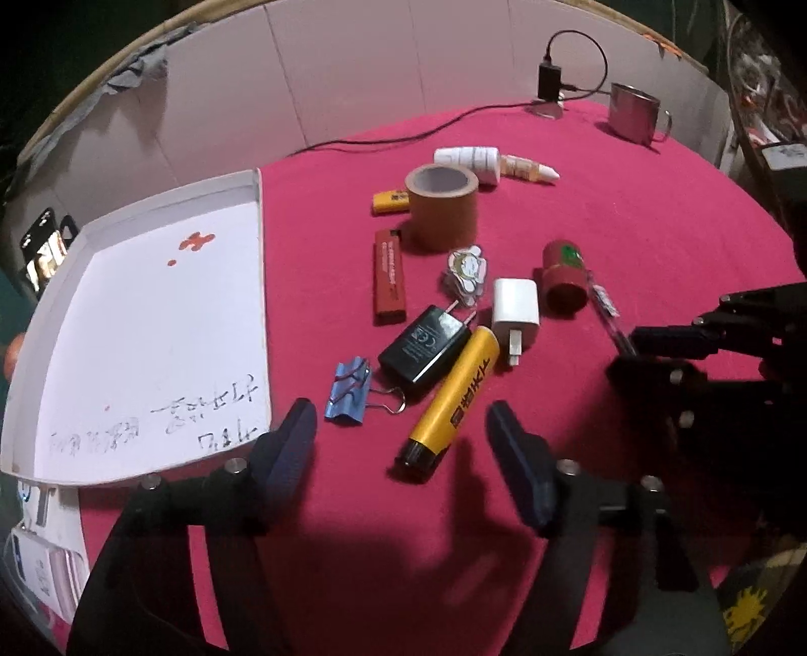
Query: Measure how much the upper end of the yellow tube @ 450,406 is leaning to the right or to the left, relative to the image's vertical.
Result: 30 degrees right
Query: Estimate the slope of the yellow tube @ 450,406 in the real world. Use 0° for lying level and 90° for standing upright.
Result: 1 degree
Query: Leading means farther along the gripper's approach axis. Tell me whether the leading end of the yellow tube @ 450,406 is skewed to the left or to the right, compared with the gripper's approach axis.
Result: Right
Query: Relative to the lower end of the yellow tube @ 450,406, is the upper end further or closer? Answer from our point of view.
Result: Further
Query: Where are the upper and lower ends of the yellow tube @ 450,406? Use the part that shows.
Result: 492,330 and 404,480
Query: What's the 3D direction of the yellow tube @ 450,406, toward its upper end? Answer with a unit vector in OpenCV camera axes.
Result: [0.53, -0.73, 0.44]
